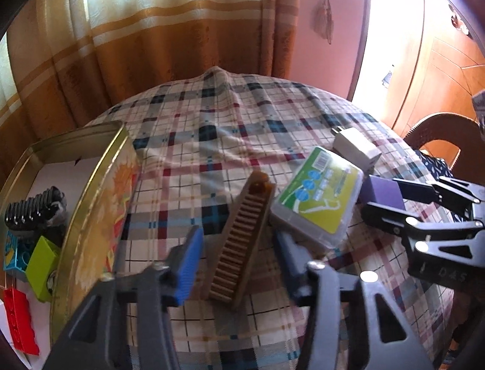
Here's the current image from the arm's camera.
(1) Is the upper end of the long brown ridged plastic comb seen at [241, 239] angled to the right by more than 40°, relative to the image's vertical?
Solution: no
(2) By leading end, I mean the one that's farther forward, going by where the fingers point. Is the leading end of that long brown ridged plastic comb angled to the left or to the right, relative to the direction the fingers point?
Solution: right
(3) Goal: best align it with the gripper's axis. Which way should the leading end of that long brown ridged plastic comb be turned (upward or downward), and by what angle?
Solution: turn it 38° down
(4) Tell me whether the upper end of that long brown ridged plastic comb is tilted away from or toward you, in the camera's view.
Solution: away
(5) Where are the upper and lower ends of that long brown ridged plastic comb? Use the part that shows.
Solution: [263, 172] and [218, 304]
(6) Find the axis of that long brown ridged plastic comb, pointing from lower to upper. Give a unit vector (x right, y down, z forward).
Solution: (0.29, -0.76, 0.58)
